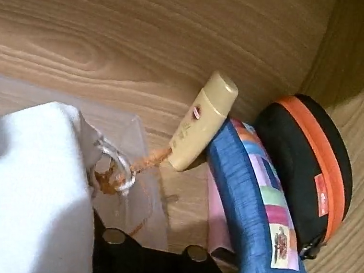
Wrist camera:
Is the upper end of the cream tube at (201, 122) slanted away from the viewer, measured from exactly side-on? No.
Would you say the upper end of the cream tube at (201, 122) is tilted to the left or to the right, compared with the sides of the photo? To the right.
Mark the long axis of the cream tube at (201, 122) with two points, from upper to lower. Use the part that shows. (227, 76) and (171, 166)
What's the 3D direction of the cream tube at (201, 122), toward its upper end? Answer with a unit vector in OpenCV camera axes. (0.52, -0.74, -0.44)
